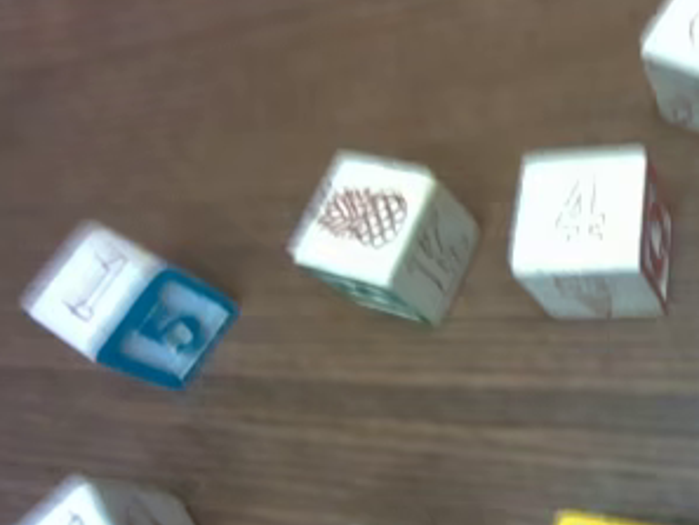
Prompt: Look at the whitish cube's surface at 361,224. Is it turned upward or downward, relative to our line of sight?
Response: up

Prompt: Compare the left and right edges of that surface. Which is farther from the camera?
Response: left

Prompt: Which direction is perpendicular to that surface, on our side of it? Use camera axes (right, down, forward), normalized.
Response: (-0.53, -0.42, -0.73)

